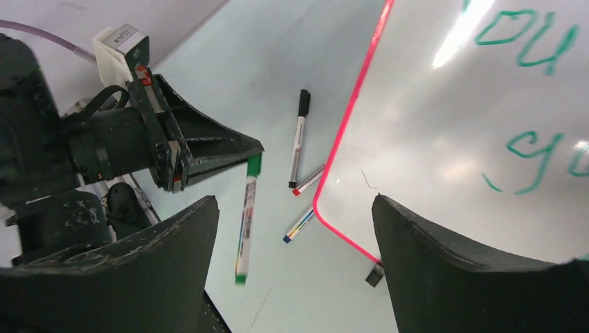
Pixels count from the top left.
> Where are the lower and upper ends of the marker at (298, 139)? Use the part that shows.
(290, 188) and (306, 90)
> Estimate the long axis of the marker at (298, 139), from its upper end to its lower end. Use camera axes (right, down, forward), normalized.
x=-0.15, y=0.96, z=-0.24
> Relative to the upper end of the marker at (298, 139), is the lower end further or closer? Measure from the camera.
Closer.
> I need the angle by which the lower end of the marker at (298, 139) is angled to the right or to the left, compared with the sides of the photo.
9 deg left.
